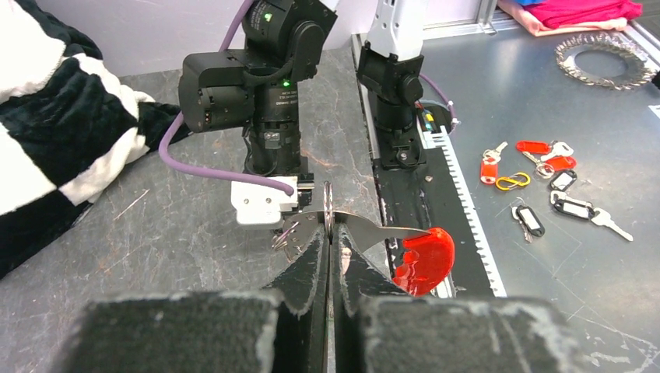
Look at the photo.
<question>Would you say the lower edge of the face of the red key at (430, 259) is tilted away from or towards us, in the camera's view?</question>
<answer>Away from us.</answer>
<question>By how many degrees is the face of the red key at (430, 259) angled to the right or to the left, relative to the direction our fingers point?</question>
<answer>2° to the left.</answer>
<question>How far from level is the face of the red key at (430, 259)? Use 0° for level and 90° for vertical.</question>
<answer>86°.</answer>
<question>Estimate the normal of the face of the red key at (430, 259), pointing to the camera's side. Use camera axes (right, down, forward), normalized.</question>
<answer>(-0.04, 0.77, -0.64)</answer>
